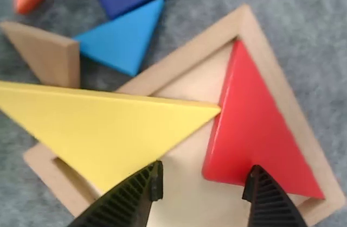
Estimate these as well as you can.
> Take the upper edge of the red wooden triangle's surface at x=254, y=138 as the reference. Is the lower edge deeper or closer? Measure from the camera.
Deeper.
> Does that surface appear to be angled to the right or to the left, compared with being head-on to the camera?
Right.
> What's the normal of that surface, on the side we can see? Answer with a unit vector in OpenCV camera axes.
(0.16, 0.13, -0.98)
